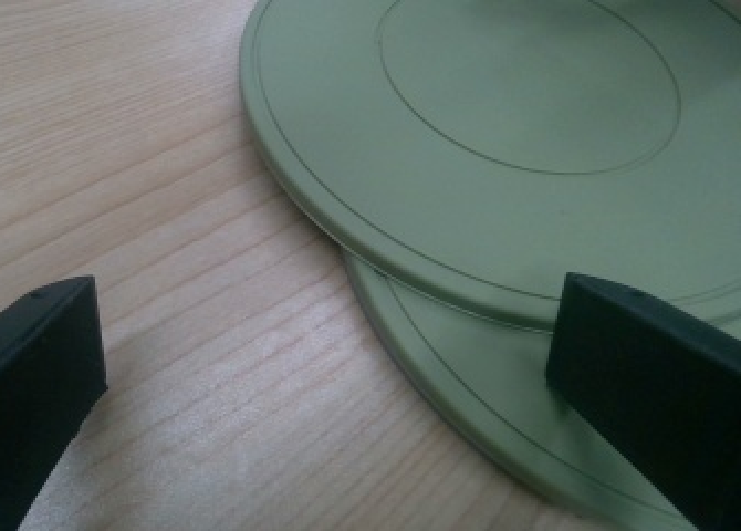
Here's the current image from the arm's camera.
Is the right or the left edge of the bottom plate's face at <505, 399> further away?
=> the right edge
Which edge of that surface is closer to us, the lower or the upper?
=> the lower edge
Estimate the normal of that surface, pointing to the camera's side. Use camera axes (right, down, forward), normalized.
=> x=0.16, y=-0.40, z=-0.90
